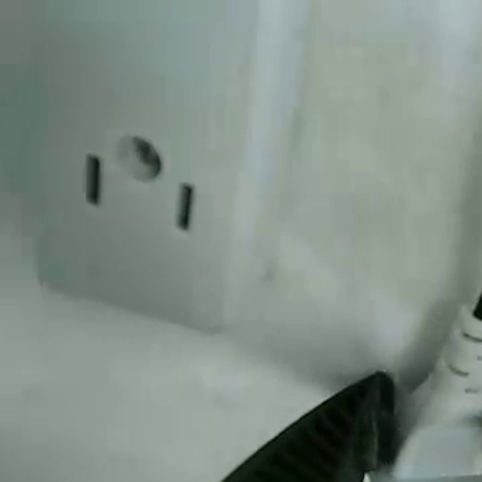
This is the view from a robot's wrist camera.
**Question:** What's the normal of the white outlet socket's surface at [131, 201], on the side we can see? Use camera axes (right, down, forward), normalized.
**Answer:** x=-0.29, y=0.44, z=-0.85

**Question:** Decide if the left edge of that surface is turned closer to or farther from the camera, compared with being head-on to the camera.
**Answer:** Farther

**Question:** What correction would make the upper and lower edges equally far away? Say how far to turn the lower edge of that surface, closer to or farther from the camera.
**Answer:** Turn it 26° closer to the camera

